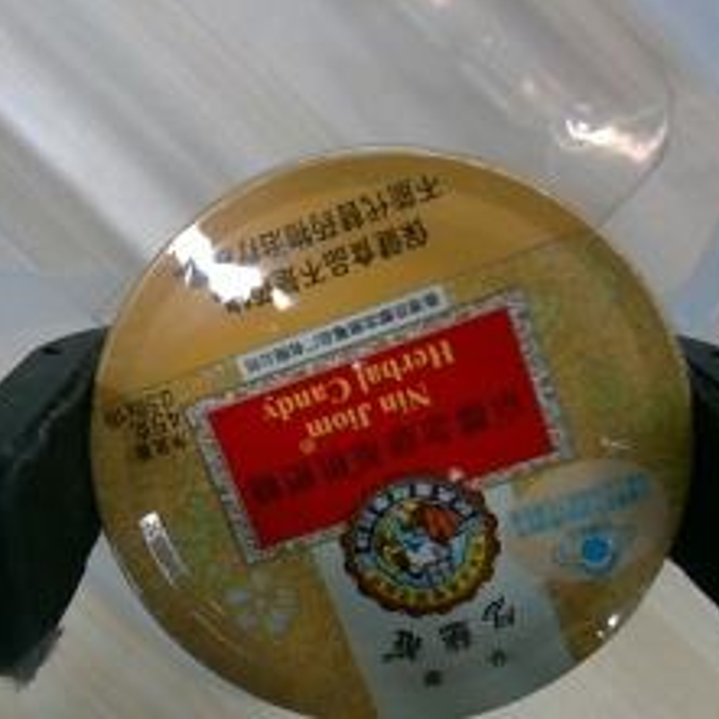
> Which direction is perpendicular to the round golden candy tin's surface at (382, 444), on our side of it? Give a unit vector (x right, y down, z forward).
[0.05, 0.18, -0.98]
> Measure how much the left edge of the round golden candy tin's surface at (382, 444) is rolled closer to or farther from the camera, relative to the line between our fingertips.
1° farther
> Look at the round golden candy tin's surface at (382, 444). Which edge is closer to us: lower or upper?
upper
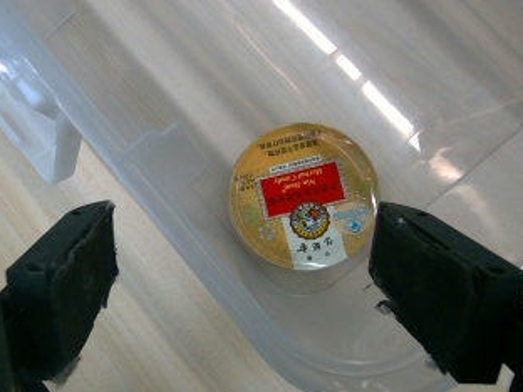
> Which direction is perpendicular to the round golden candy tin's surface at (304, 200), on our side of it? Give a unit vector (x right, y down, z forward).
[0.04, -0.07, -1.00]
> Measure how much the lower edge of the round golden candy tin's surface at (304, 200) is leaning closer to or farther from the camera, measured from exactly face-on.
3° closer
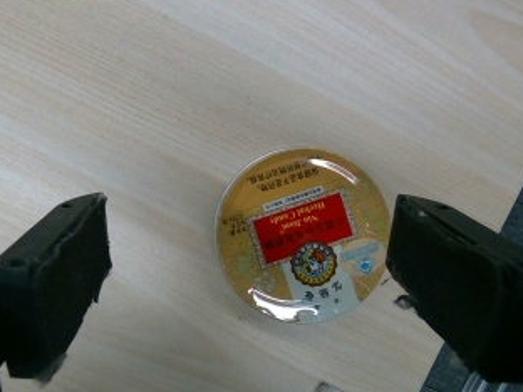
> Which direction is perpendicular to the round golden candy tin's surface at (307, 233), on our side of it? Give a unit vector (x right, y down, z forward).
[0.15, 0.02, -0.99]
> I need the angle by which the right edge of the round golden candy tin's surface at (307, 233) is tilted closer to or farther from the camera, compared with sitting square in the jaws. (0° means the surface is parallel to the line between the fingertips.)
1° farther
